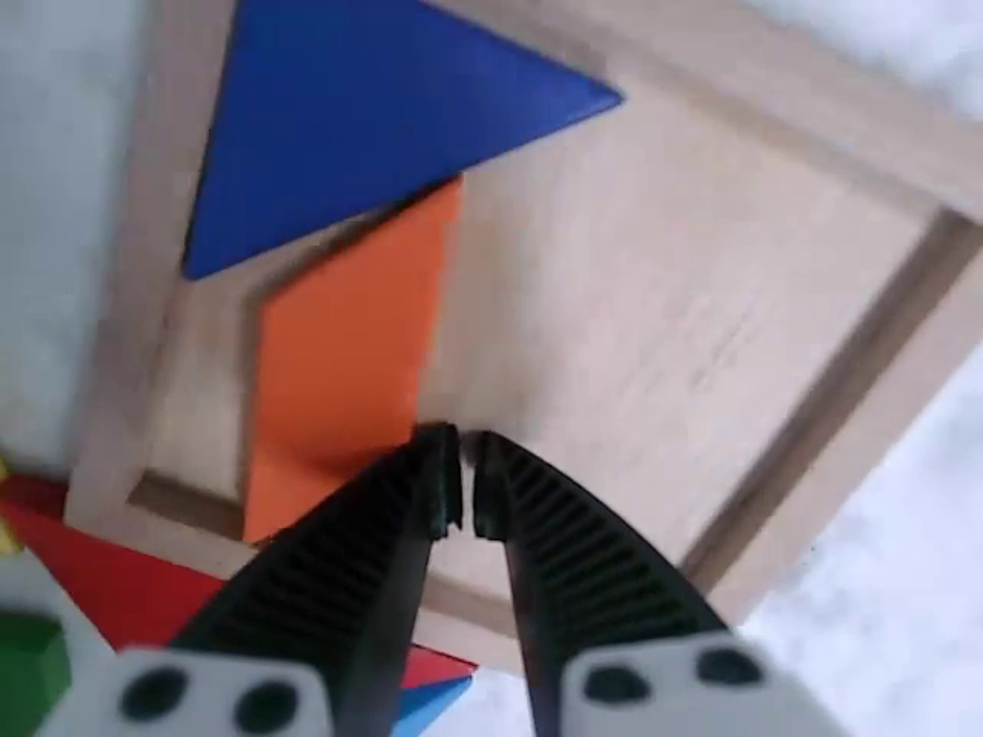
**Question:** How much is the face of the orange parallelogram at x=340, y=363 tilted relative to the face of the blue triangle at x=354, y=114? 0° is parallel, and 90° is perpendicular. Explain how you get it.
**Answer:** Normal (right, down, forward): x=-0.03, y=0.47, z=-0.88
Other normal: x=-0.03, y=0.46, z=-0.89
Result: 1 degree

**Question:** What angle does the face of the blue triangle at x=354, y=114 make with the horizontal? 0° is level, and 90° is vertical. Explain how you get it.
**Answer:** Normal (right, down, forward): x=-0.03, y=0.46, z=-0.89
Up: x=-0.05, y=0.45, z=-0.89
Result: 1 degree

